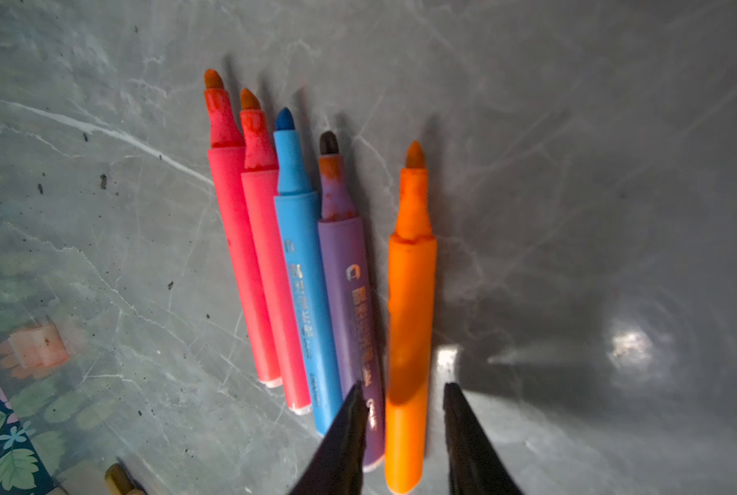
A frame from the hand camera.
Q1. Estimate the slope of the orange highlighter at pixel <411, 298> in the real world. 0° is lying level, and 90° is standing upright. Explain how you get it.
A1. Ends: lower <404, 494>; upper <417, 141>
Axis, upper to lower (right, down, forward): x=0.00, y=0.96, z=0.27
Up: x=-0.49, y=0.28, z=-0.82
Result: 3°.

